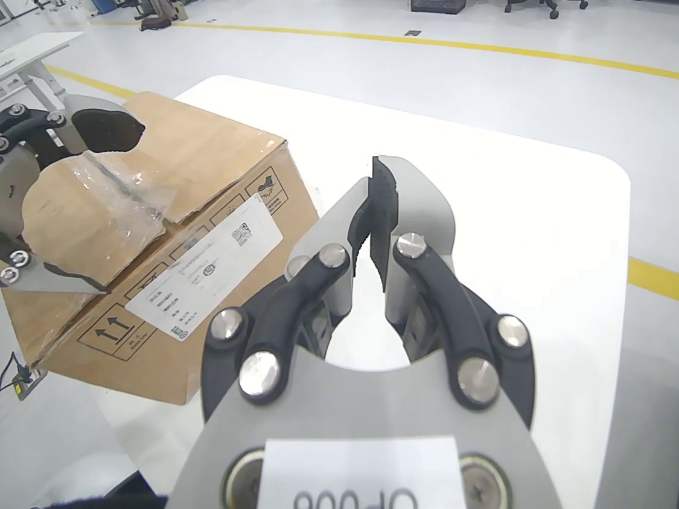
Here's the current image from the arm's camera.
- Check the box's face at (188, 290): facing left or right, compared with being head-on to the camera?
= right
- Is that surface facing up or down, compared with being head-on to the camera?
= down
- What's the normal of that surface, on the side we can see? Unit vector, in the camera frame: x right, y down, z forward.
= (0.75, 0.44, -0.49)
